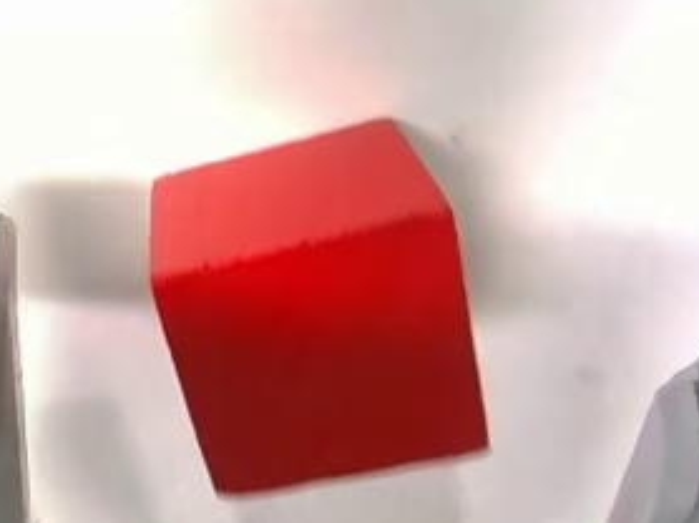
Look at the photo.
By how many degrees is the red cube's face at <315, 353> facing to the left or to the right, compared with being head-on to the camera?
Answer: 9° to the right
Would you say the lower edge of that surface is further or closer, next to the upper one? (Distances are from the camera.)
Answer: further
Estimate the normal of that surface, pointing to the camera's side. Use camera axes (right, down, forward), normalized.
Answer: (0.18, 0.41, -0.90)
